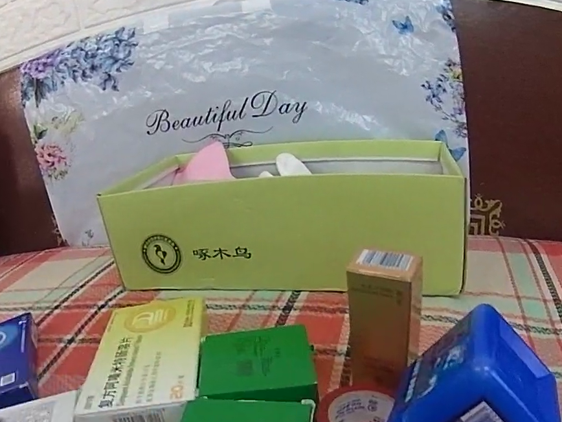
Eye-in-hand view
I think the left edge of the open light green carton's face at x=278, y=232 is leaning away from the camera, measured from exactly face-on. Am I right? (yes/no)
Yes
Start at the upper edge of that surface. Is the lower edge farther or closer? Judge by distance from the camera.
Farther
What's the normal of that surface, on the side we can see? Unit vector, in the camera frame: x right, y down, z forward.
x=-0.22, y=0.33, z=-0.92
